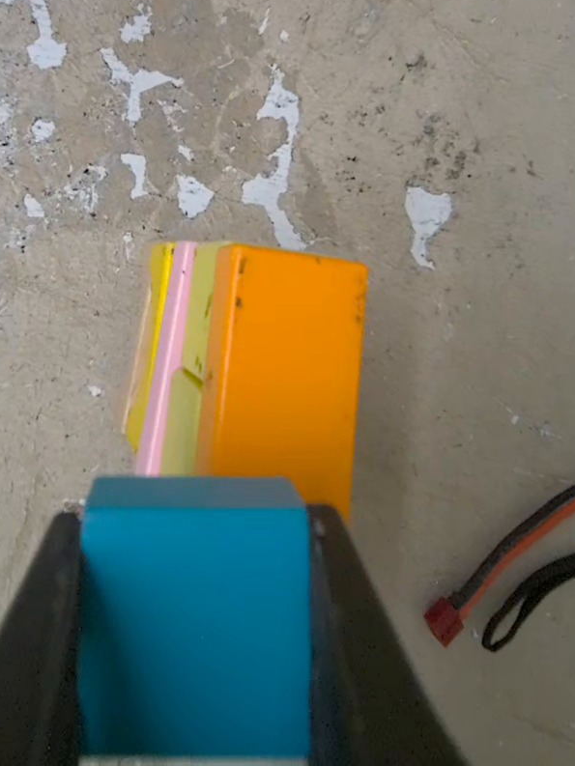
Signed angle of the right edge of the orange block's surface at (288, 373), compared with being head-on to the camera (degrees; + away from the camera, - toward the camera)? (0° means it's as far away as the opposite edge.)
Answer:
20
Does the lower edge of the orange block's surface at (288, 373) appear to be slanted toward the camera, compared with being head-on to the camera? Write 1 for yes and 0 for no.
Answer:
0
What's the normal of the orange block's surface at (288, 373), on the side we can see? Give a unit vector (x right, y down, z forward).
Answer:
[0.34, 0.16, -0.92]
